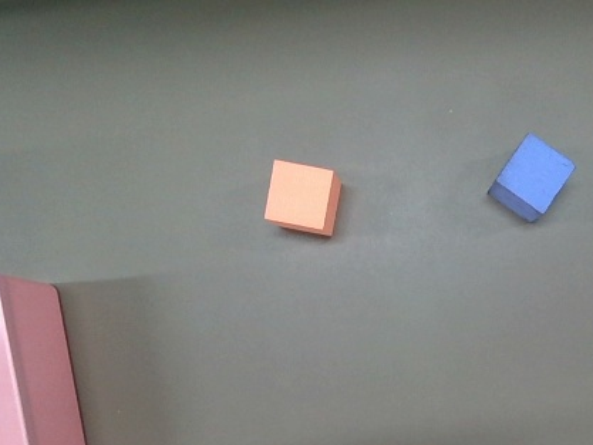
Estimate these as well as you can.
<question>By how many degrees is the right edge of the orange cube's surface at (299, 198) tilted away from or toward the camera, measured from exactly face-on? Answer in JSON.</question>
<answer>{"direction": "toward", "degrees": 11}</answer>
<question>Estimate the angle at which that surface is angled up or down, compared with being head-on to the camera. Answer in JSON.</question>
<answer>{"direction": "up", "degrees": 9}</answer>
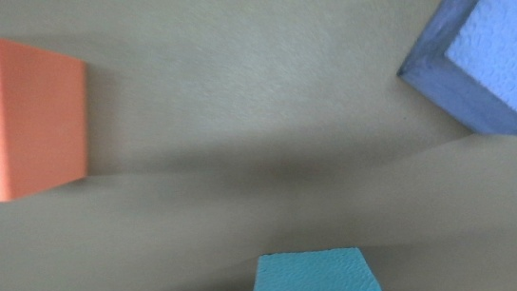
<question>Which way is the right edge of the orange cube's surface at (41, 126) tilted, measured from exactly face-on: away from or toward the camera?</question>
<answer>away</answer>
